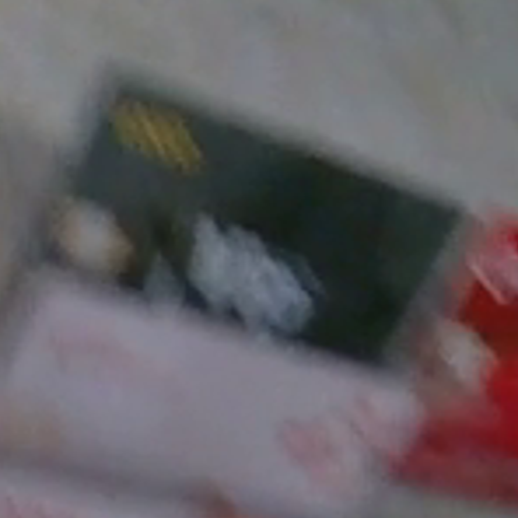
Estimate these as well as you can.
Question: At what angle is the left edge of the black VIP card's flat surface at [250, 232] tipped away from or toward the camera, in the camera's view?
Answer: 33° toward the camera

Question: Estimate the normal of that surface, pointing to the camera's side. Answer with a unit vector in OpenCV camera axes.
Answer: [0.54, 0.21, -0.82]

